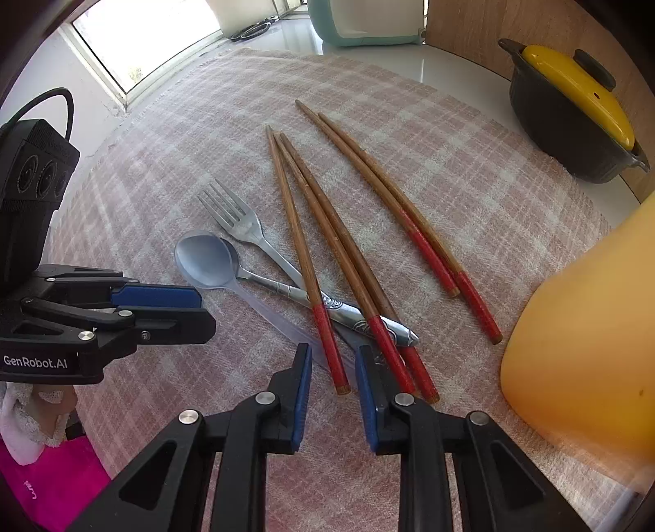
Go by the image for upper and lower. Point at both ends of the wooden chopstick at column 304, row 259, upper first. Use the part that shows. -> column 268, row 125 and column 345, row 394
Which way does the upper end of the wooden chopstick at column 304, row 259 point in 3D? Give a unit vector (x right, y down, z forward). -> x=-0.28, y=-0.87, z=0.41
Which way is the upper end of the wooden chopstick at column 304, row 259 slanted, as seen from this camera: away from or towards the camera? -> Away from the camera
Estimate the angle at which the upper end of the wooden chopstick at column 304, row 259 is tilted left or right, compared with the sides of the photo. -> Left by 16 degrees
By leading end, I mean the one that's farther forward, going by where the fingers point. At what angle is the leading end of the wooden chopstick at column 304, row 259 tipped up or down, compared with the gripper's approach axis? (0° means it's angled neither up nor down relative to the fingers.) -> Up by 54 degrees
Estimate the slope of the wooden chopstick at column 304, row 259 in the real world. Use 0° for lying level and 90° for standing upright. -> 3 degrees
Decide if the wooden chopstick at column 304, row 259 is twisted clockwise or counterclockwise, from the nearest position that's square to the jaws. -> Counterclockwise
